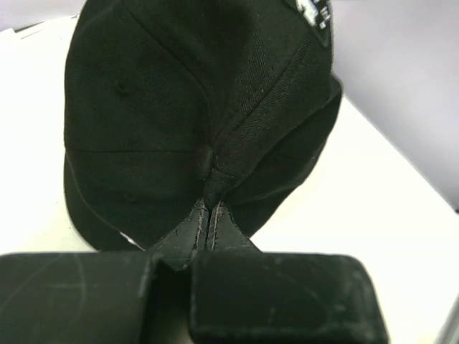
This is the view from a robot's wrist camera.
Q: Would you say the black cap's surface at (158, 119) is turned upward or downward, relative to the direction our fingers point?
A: up
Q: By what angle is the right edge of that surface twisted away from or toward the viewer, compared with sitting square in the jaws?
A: 18° toward
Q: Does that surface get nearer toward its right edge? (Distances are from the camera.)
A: yep
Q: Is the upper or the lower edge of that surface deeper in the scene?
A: lower
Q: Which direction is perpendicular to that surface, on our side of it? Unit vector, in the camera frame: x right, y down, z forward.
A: [-0.29, 0.28, -0.91]
